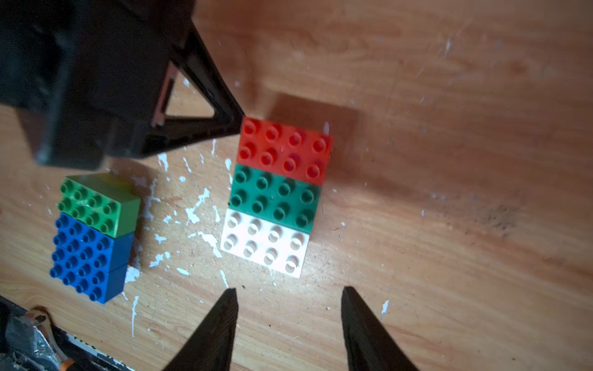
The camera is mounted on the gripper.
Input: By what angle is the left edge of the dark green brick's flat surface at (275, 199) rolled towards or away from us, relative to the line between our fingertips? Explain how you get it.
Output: Normal (right, down, forward): x=-0.16, y=0.13, z=-0.98
Line between the fingertips: x=1.00, y=0.01, z=0.02
Result: 10° away
